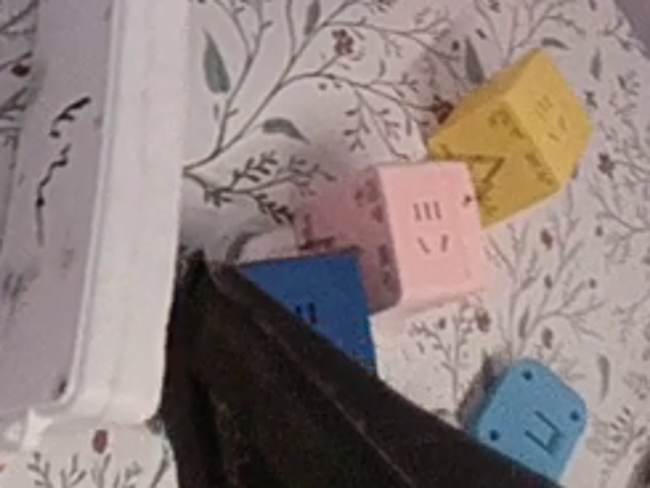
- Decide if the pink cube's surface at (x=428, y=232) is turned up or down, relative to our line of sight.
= Up.
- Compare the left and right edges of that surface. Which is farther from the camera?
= The right edge.
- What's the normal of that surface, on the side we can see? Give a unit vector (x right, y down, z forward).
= [0.64, -0.27, -0.72]
